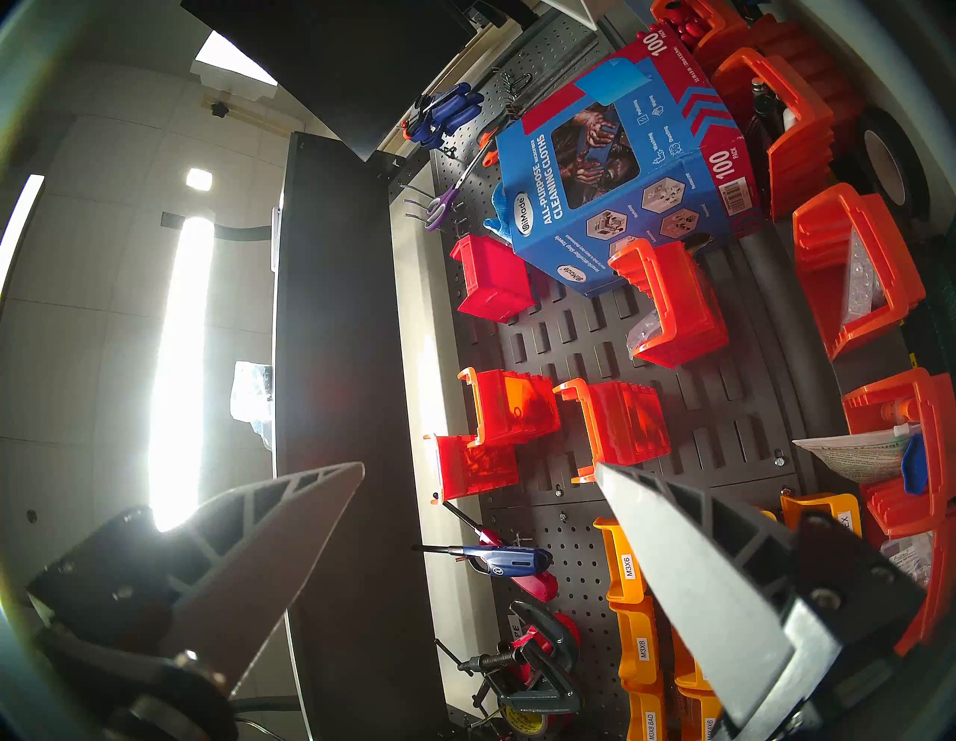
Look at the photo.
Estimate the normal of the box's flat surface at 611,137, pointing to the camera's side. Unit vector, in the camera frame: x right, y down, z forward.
[-0.67, -0.13, -0.73]
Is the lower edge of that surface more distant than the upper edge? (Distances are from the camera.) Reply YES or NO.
NO
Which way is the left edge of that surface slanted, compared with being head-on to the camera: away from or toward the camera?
away
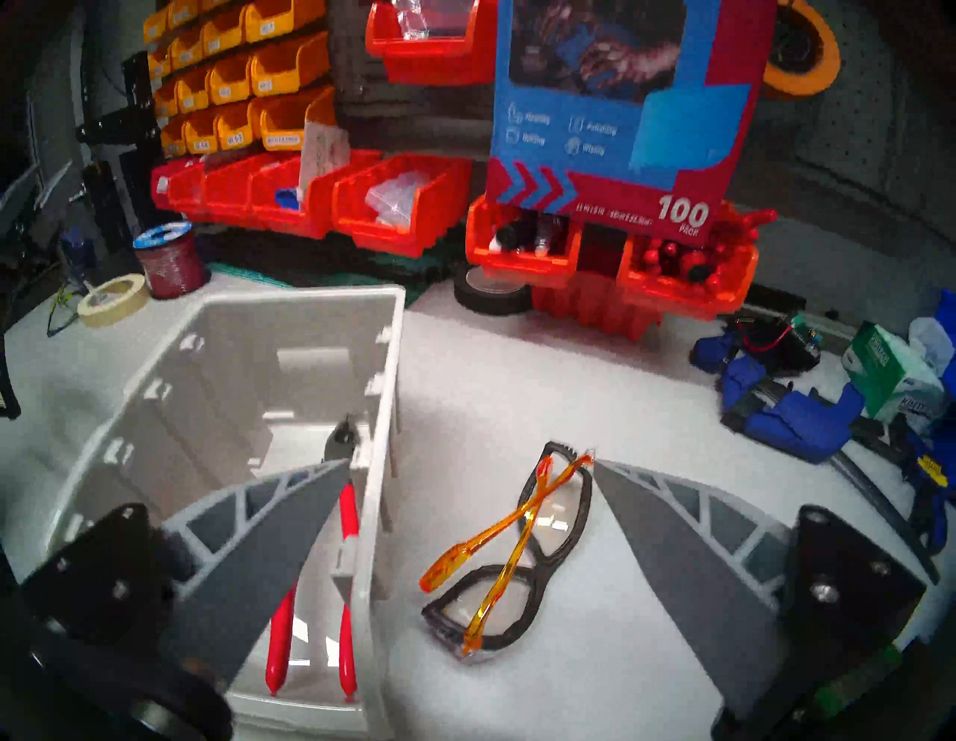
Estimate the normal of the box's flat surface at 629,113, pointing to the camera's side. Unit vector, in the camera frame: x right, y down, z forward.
[-0.33, 0.67, -0.66]
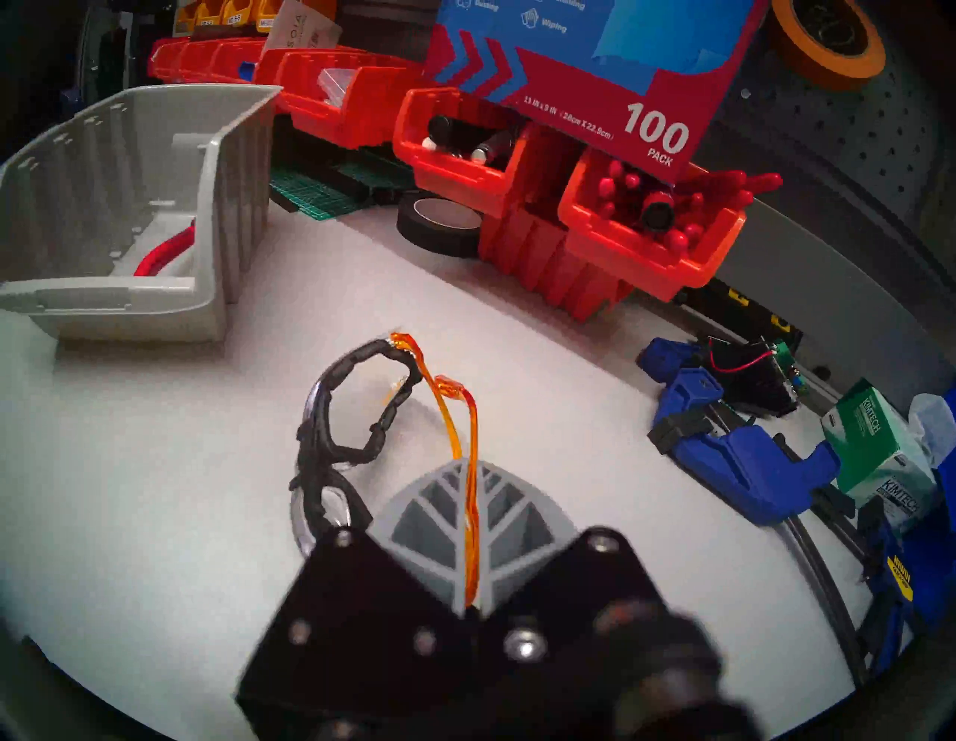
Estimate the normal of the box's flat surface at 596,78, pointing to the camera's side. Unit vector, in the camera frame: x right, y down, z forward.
[-0.47, 0.57, -0.67]
